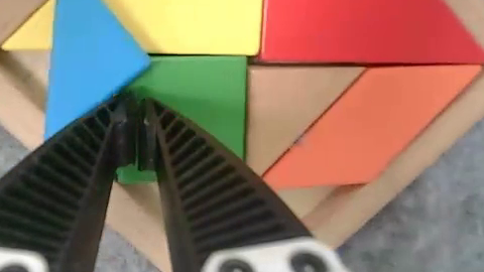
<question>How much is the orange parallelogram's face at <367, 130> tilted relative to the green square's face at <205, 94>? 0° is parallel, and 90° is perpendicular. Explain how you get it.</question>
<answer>Normal (right, down, forward): [0.27, 0.35, -0.90]
Other normal: [0.15, 0.35, -0.92]
Result: 7 degrees.</answer>
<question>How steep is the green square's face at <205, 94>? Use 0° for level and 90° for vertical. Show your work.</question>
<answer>Normal (right, down, forward): [0.15, 0.35, -0.92]
Up: [0.25, 0.35, -0.90]
Result: 6 degrees.</answer>
